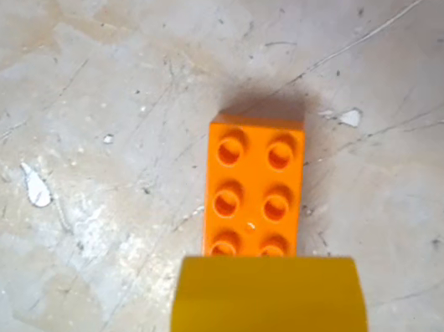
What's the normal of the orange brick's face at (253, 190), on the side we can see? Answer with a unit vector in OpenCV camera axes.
[-0.12, 0.20, -0.97]
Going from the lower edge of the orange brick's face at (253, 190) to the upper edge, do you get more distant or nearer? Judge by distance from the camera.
Nearer.
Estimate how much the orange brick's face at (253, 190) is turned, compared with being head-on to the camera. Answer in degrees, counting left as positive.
4
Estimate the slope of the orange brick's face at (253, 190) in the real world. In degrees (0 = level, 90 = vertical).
1°.
